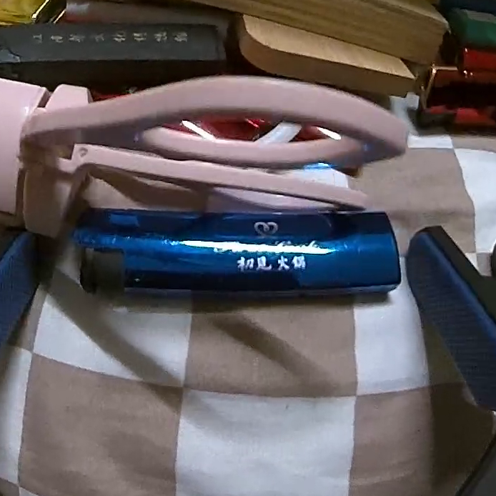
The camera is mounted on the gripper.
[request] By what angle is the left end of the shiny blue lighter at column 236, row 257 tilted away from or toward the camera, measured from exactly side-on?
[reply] toward by 4 deg
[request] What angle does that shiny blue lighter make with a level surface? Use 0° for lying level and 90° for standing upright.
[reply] 0 deg
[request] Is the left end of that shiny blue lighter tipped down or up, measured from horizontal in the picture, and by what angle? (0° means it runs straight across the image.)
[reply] 0 deg
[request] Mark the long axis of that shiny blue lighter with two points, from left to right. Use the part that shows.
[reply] column 72, row 249 and column 399, row 250
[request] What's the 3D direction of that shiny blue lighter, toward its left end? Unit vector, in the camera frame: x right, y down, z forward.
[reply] [-1.00, 0.00, -0.08]
